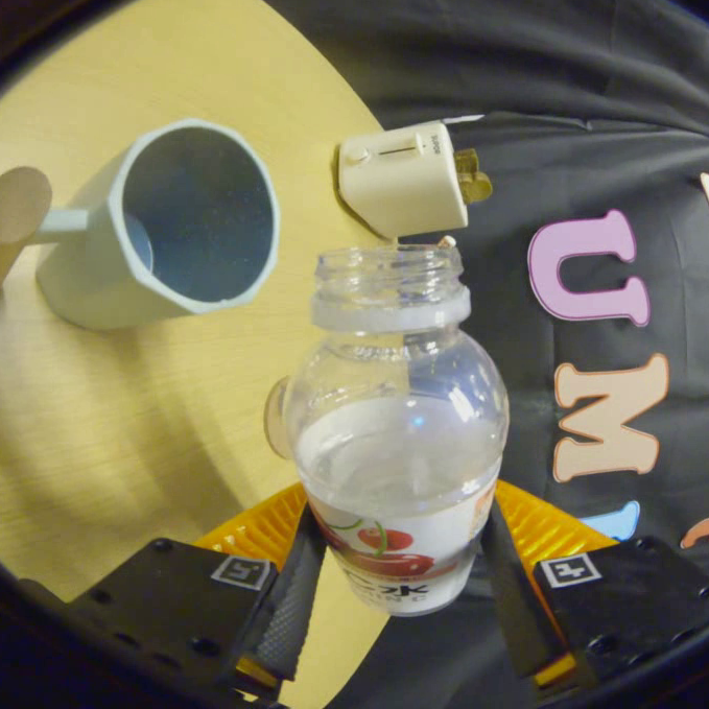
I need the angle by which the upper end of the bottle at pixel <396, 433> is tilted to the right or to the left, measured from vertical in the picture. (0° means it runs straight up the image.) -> 3° to the left
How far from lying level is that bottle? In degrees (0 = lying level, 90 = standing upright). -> 2°
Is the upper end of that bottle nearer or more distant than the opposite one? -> nearer
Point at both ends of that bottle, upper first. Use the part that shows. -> <387, 246> and <410, 615>
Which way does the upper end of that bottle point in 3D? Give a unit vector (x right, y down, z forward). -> [-0.05, -0.99, -0.09]
